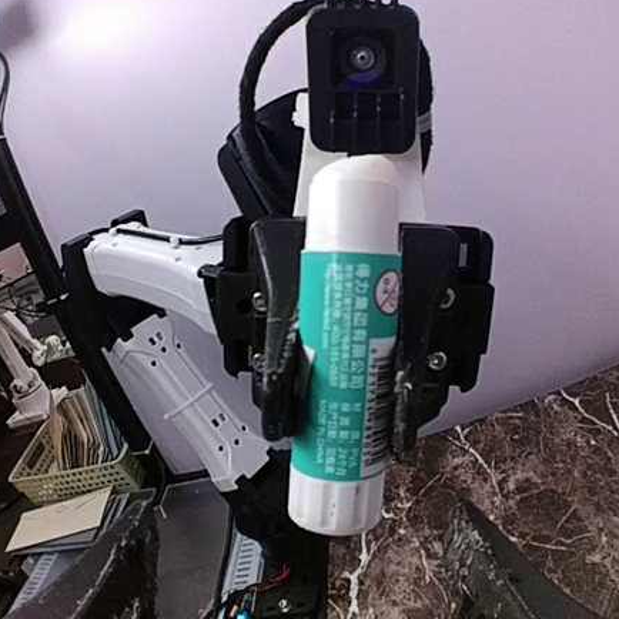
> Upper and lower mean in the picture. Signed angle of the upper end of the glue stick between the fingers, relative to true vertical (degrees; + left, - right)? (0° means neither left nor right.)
-22
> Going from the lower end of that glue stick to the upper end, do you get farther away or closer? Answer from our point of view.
closer
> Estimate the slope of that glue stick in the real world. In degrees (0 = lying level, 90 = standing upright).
63°
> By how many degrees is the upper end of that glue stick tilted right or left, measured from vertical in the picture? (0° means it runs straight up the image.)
right by 1°
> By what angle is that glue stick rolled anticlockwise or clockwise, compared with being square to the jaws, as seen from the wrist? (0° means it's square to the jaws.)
clockwise by 1°
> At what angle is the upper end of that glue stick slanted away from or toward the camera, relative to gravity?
away from the camera by 17°
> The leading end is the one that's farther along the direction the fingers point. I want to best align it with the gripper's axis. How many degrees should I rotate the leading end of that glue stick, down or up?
turn it down by 65°
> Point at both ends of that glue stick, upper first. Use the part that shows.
[349, 154] and [341, 536]
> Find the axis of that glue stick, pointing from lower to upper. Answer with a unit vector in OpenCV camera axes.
[0.01, -1.00, -0.08]
